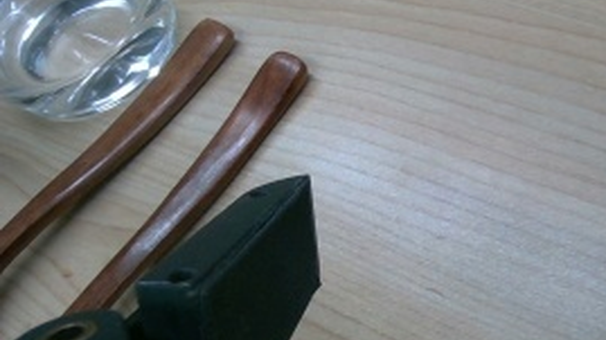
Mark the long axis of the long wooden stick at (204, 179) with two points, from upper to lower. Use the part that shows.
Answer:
(300, 62) and (86, 320)
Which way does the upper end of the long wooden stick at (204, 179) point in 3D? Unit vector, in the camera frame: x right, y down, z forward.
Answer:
x=0.57, y=-0.80, z=0.17
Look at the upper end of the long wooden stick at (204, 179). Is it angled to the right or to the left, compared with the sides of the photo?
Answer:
To the right
